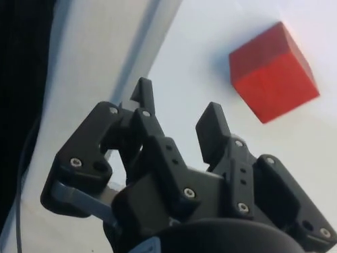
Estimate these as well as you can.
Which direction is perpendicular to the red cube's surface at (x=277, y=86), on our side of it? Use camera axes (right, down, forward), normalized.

(-0.11, 0.62, -0.78)

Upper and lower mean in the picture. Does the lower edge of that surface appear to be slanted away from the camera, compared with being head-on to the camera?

Yep

